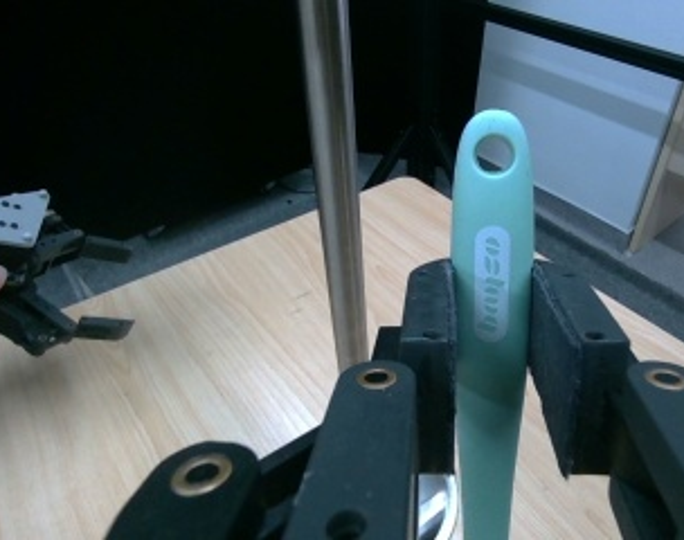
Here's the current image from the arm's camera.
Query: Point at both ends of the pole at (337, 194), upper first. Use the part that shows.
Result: (319, 0) and (355, 368)
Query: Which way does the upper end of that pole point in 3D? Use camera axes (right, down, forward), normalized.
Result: [-0.08, -0.78, -0.62]
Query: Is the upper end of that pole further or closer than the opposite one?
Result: closer
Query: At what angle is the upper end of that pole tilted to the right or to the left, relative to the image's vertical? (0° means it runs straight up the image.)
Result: to the left by 5°
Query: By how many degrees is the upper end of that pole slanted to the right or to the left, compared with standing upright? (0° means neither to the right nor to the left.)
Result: to the right by 1°
